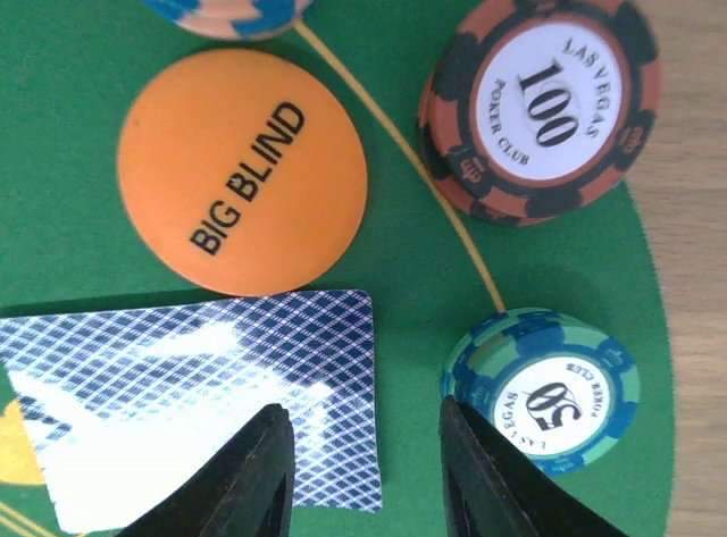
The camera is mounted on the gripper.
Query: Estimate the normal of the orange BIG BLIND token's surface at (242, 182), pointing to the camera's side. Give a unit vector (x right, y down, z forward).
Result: x=0.05, y=0.32, z=-0.95
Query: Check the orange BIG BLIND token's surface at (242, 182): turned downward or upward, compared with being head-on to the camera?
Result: Down.
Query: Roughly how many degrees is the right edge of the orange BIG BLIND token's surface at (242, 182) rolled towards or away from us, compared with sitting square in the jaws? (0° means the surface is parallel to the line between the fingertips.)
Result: 3 deg away.
